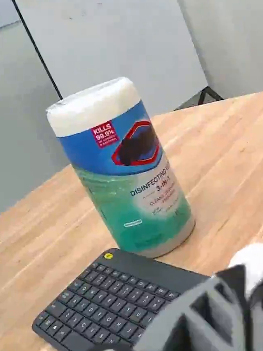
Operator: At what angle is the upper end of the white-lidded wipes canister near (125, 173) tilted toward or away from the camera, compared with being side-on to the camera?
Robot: toward by 19 degrees
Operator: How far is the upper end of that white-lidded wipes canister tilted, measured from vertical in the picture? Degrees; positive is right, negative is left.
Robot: -24
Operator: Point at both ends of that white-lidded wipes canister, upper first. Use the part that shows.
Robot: (87, 88) and (163, 254)
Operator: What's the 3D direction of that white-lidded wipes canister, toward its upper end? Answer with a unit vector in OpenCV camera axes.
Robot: (-0.38, -0.87, -0.32)
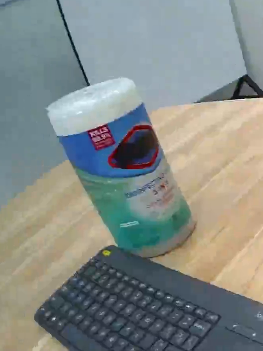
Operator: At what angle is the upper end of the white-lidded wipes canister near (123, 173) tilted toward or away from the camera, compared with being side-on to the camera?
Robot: toward by 20 degrees
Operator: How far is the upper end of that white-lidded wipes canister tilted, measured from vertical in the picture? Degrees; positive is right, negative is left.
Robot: -23
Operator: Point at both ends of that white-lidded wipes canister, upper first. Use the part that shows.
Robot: (88, 86) and (160, 254)
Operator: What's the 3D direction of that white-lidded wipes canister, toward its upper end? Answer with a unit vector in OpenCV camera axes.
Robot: (-0.35, -0.87, -0.34)
